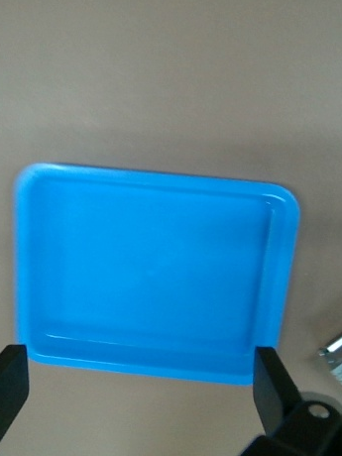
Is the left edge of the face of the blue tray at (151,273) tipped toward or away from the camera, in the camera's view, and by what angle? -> Away by 4 degrees
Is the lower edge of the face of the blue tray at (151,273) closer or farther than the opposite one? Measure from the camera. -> Farther
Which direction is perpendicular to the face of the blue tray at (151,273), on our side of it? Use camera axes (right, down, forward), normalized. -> x=-0.02, y=0.24, z=-0.97
